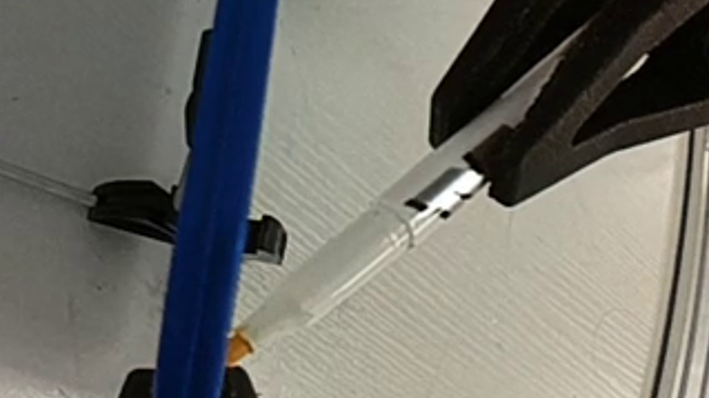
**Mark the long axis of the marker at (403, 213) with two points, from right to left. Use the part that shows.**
(564, 51) and (230, 363)

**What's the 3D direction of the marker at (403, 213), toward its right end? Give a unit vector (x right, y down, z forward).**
[0.69, -0.60, 0.40]

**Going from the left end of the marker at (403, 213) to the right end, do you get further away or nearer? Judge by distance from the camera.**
Further away

